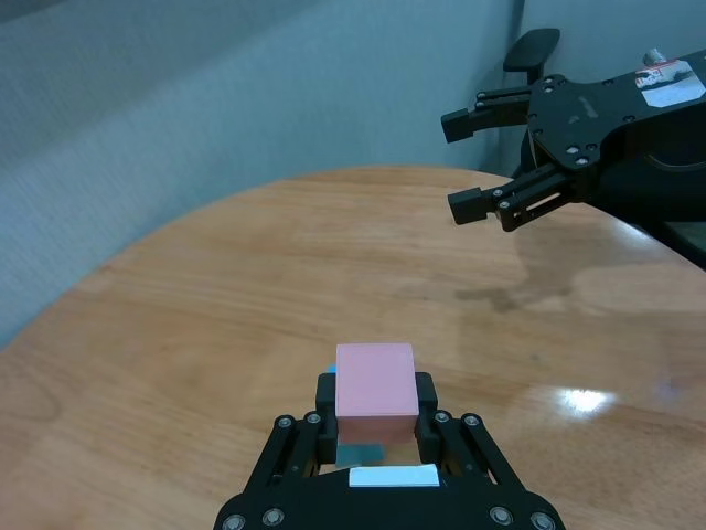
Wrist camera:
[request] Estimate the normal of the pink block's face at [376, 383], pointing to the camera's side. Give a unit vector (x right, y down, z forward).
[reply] (0.01, -0.68, -0.74)
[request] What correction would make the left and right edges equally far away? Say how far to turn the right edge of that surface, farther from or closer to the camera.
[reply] Turn it 3° closer to the camera.
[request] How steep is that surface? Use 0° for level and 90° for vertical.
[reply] 11°.
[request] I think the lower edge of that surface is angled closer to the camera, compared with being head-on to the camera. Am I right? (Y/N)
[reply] Y
